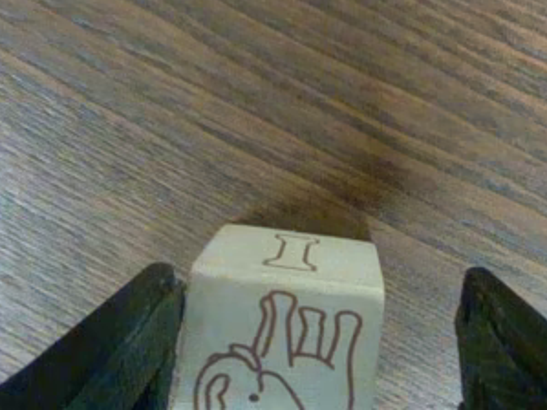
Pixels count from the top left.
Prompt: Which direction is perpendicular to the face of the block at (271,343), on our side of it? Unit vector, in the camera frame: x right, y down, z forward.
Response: [-0.08, 0.01, -1.00]

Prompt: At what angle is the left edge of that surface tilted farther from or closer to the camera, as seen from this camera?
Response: farther from the camera by 5 degrees

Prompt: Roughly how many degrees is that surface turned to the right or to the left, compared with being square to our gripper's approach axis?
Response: 0 degrees

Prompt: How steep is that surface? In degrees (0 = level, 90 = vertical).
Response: 10 degrees

